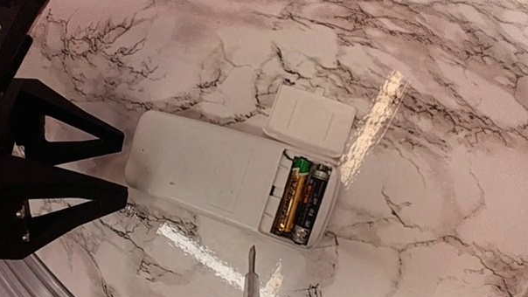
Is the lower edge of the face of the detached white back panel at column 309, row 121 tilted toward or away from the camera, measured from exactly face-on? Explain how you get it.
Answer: Normal (right, down, forward): (-0.19, -0.16, -0.97)
Result: toward the camera
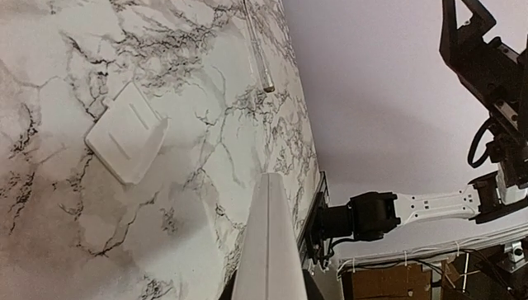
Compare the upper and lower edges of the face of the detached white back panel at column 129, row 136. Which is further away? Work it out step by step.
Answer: Normal (right, down, forward): (0.93, -0.16, -0.34)
Result: the upper edge
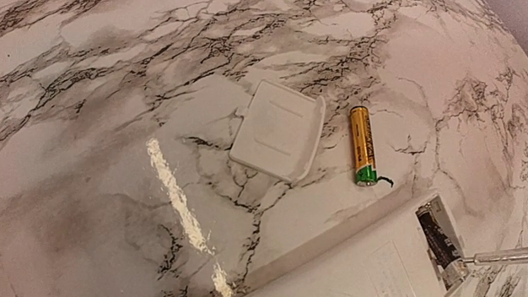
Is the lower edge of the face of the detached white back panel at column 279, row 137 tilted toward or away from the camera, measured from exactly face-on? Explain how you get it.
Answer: Normal (right, down, forward): (0.22, -0.41, -0.88)
Result: toward the camera
